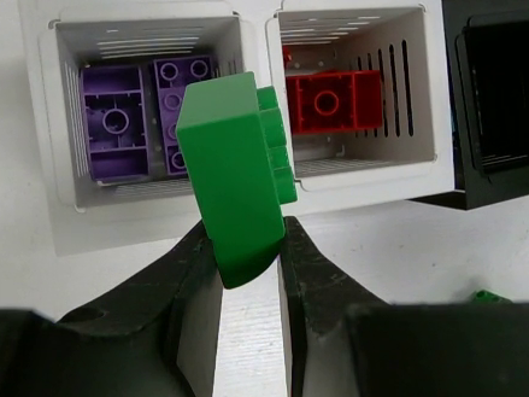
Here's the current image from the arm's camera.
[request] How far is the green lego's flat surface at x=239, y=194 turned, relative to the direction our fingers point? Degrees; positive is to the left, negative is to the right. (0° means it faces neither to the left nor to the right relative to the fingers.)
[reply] -2
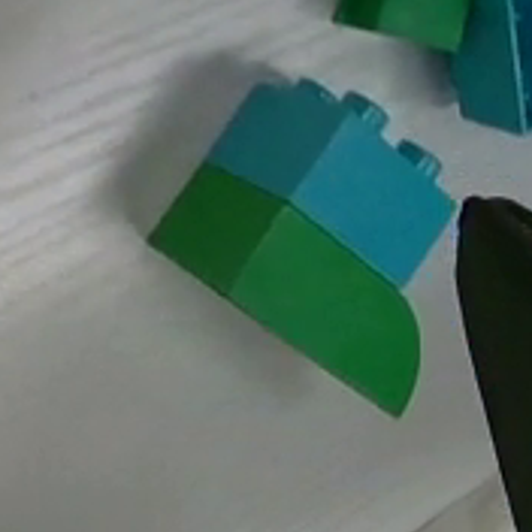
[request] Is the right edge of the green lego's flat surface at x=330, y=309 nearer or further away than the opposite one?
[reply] Further away.
